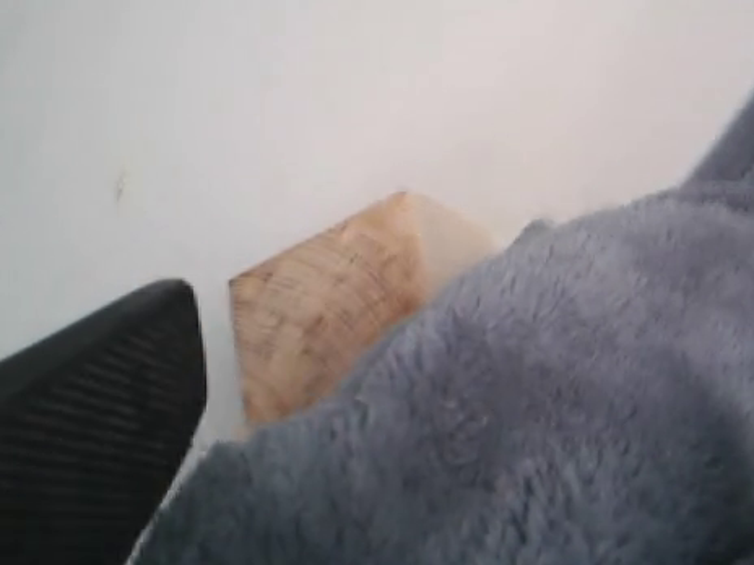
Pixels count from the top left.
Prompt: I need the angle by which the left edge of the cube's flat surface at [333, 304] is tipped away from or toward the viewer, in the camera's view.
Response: Away by 34 deg.

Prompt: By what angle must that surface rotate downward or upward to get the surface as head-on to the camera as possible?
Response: Turn it down by 9 deg.

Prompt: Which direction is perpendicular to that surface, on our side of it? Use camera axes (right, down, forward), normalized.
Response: (-0.52, -0.15, -0.84)

